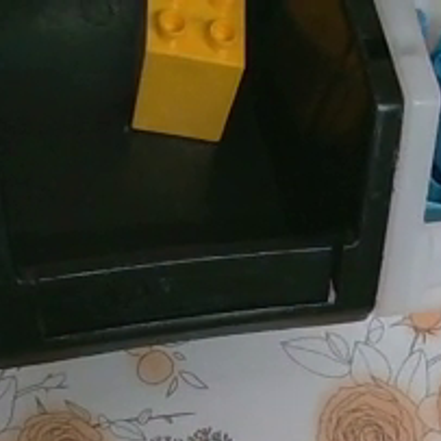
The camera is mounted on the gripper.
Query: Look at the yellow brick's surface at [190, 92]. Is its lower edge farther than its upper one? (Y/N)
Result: Y
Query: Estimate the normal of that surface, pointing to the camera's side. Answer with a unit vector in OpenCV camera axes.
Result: [0.01, 0.83, -0.55]
